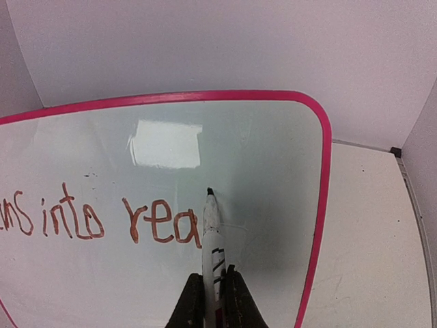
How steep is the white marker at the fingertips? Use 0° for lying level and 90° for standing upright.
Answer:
26 degrees
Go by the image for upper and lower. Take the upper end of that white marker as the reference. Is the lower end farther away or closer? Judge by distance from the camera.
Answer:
closer
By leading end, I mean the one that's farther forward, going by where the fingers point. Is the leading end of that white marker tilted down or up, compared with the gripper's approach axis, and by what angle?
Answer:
7 degrees down
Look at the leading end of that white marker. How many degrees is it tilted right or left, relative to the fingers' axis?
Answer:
2 degrees left
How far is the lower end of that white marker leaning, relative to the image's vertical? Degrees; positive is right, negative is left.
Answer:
3
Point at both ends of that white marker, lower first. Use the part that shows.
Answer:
(217, 327) and (209, 188)
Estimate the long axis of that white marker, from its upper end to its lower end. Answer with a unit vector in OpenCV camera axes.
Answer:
x=0.06, y=0.33, z=-0.94
